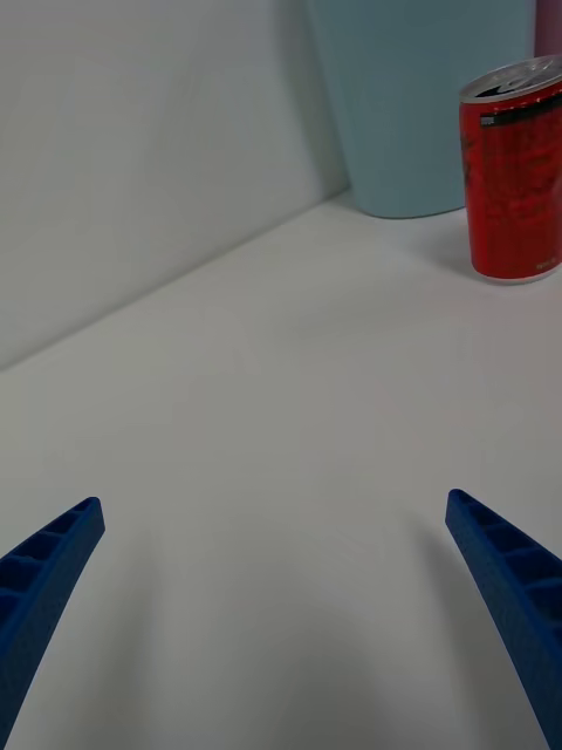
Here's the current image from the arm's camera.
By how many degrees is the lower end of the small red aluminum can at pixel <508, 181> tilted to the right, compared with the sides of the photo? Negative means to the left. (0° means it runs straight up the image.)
4
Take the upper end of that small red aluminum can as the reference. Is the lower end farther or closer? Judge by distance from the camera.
Farther
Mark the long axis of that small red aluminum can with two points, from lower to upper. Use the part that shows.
<515, 281> and <499, 68>
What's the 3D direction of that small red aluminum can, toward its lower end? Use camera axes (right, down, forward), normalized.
[0.35, 0.74, 0.57]
